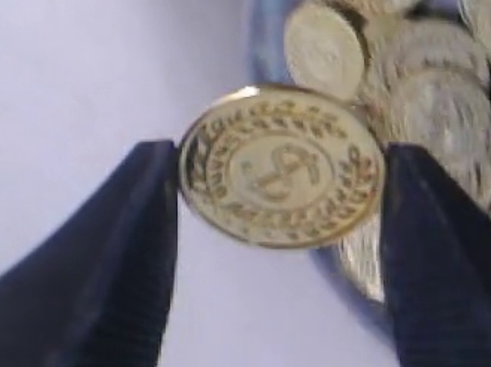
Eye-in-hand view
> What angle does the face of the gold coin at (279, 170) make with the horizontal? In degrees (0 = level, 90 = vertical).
33 degrees
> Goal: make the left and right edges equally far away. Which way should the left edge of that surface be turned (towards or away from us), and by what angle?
Turn it 2 degrees towards us
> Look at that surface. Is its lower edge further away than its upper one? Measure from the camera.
Yes
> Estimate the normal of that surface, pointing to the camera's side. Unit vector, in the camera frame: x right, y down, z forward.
(-0.07, 0.68, -0.73)
